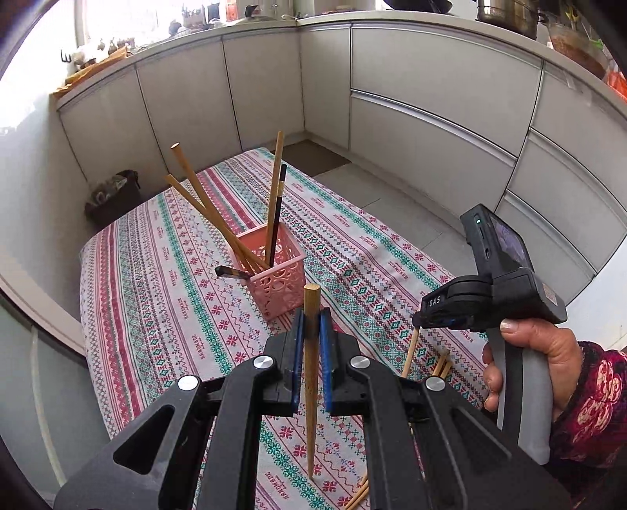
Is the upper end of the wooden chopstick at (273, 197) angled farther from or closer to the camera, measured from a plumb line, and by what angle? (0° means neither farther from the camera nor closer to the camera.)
34° farther
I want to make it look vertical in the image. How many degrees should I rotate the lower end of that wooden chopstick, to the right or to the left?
turn it 7° right
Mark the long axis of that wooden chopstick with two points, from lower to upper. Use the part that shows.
(266, 265) and (282, 130)
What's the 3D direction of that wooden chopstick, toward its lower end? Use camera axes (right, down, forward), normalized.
[-0.13, 0.96, 0.23]
